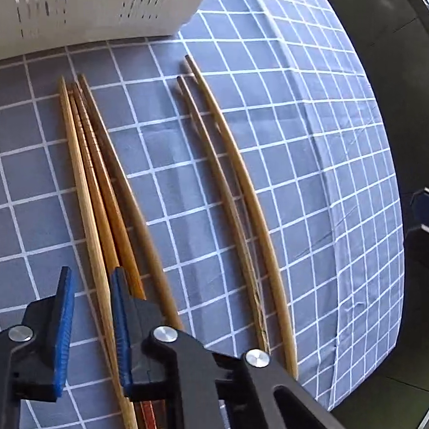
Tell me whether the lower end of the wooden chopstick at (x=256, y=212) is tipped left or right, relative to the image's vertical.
right
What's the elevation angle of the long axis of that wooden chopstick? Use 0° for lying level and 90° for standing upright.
0°
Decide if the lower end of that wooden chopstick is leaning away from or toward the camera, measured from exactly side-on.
away
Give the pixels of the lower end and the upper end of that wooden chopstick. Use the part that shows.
(x=292, y=379) and (x=186, y=55)
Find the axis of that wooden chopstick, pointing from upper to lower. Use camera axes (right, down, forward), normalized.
(0.35, 0.93, 0.13)
